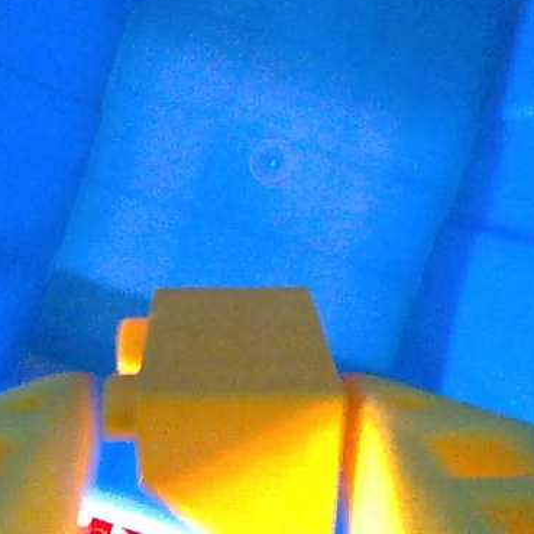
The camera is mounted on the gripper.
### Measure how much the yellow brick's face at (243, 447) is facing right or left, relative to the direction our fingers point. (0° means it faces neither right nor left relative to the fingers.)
1 degree left

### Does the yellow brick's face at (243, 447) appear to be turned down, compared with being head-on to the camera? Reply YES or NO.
YES

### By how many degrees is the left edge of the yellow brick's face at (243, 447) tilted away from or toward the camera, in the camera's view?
2 degrees toward

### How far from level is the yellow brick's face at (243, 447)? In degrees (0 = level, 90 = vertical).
12 degrees

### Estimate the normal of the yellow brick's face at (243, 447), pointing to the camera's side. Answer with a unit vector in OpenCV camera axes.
(0.07, 0.39, -0.92)

